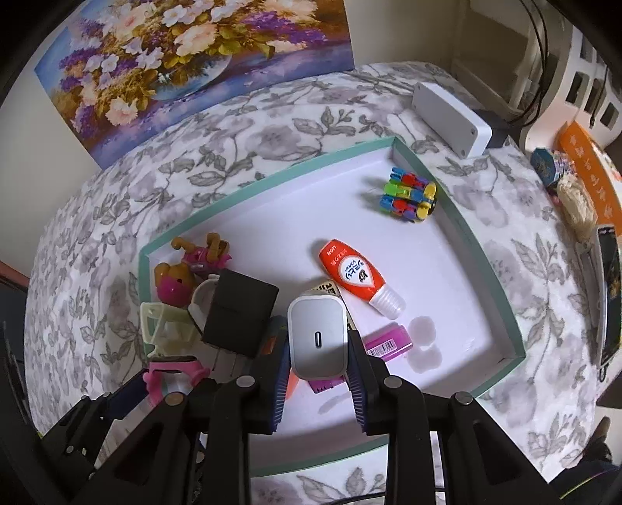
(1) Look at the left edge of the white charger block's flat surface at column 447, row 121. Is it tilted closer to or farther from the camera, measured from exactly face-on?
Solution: farther
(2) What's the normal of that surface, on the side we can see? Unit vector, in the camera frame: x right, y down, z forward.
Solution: [-0.94, 0.32, -0.10]
